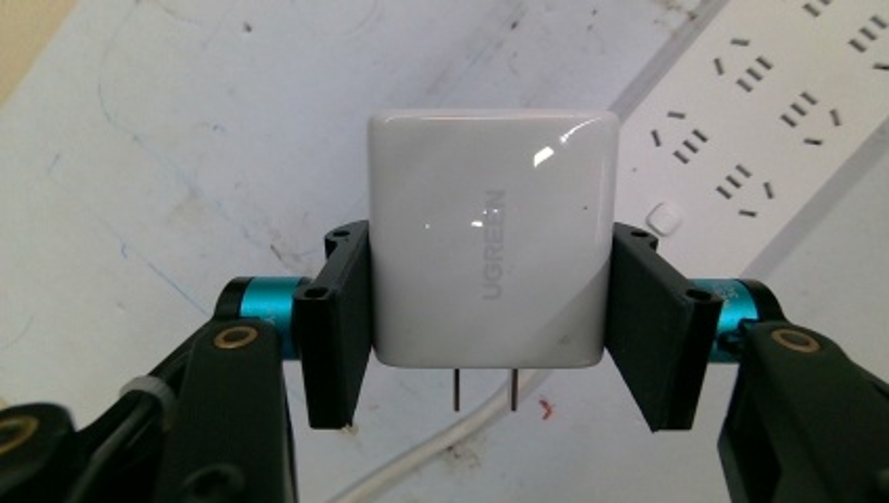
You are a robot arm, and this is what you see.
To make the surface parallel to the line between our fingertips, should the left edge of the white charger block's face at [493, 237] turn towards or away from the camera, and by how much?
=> Turn it 2 deg towards the camera.
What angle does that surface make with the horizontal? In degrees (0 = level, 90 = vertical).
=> 9 deg.
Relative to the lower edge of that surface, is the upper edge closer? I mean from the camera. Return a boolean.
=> True
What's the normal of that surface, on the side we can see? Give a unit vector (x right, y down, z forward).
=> [-0.03, 0.18, -0.98]
